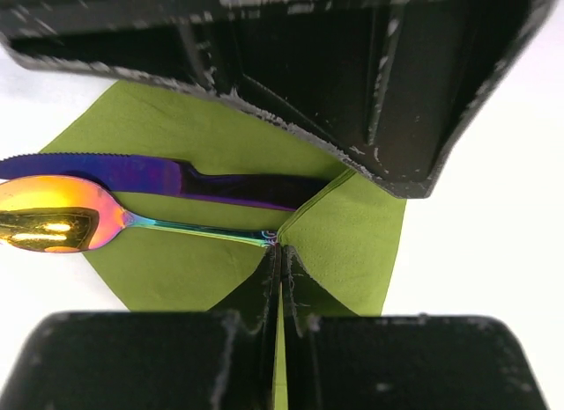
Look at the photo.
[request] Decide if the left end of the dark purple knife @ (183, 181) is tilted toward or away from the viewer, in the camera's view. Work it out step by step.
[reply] Ends: left (0, 156); right (325, 200)
Axis, right to left (right, down, forward): x=-0.99, y=-0.14, z=0.08
Result: away from the viewer
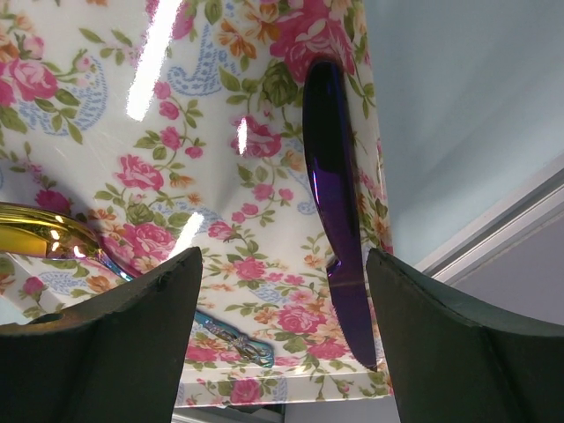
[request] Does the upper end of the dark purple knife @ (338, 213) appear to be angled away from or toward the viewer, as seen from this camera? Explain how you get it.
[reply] Ends: upper (315, 58); lower (361, 371)
Axis, lower to upper (right, down, forward): x=-0.21, y=-0.76, z=-0.61
Result: toward the viewer
